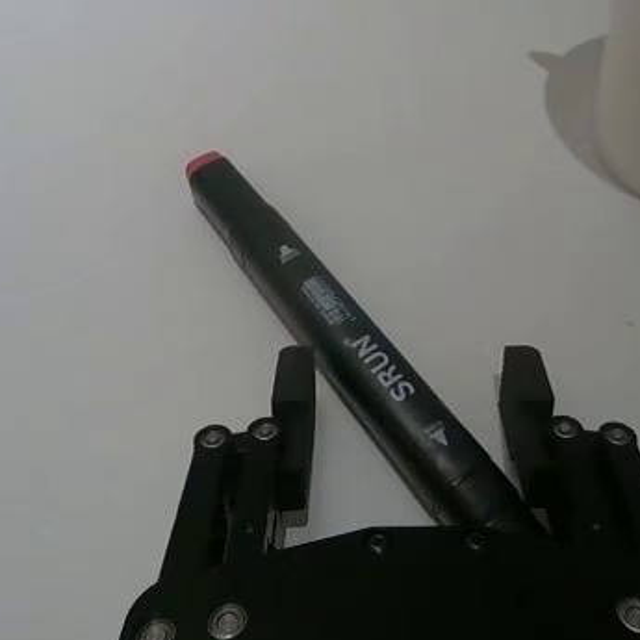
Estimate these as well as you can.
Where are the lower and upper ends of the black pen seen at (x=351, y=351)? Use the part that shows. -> (x=517, y=558) and (x=196, y=157)
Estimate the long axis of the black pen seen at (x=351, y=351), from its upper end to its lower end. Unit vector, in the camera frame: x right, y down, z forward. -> (0.55, 0.68, -0.48)
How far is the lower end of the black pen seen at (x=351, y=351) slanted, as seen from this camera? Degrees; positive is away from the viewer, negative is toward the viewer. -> -29
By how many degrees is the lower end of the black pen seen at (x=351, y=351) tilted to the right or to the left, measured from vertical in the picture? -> Right by 39°
